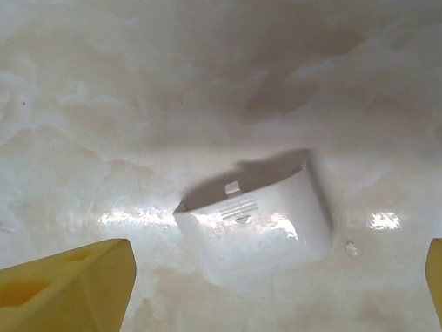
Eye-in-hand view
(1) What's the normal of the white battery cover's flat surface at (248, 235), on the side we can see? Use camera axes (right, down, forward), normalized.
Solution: [-0.27, 0.43, -0.86]
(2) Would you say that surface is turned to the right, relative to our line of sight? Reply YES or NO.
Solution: NO
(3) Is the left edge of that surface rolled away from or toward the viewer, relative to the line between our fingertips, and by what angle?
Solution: away by 7°
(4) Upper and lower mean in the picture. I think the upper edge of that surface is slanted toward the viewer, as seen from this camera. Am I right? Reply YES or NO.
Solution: YES
